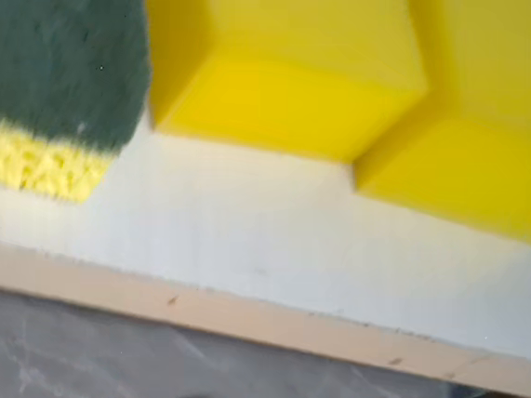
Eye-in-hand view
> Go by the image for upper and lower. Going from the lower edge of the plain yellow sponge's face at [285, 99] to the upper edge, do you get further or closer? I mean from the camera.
closer
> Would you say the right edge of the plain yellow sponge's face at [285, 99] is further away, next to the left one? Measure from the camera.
yes
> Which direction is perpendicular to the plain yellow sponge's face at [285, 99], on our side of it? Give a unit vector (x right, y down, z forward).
[0.23, 0.75, -0.61]
